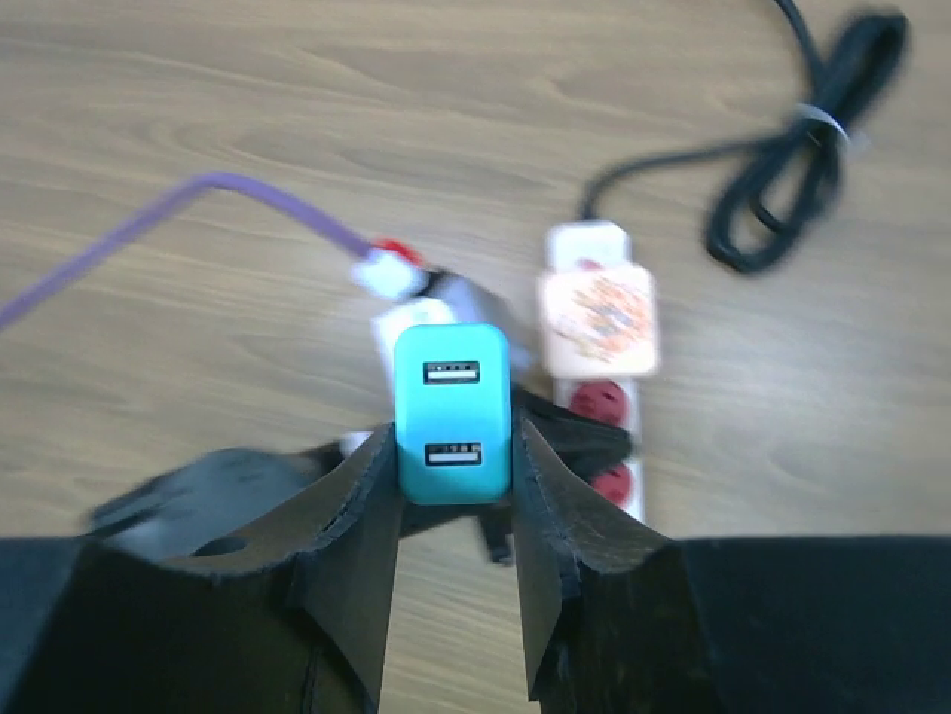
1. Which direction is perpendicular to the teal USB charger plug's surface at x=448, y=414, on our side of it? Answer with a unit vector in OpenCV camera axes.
x=-0.07, y=-0.04, z=-1.00
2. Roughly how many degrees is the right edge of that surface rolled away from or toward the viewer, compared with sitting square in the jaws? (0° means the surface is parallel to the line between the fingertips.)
3 deg toward
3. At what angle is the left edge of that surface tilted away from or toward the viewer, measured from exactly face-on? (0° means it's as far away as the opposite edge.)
7 deg away
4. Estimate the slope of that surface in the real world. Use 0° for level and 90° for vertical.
6 deg
